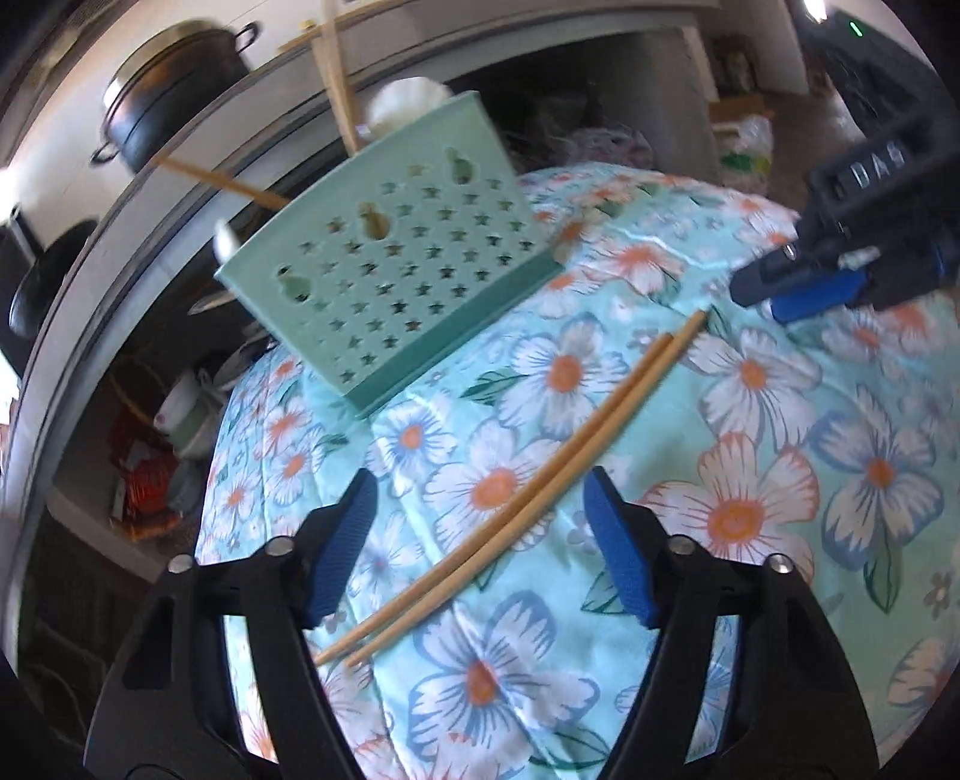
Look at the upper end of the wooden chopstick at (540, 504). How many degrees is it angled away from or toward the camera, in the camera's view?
7° away.
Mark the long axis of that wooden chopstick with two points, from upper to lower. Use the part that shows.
(703, 311) and (348, 665)
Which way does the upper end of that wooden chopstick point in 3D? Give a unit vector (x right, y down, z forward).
x=0.72, y=-0.67, z=0.17
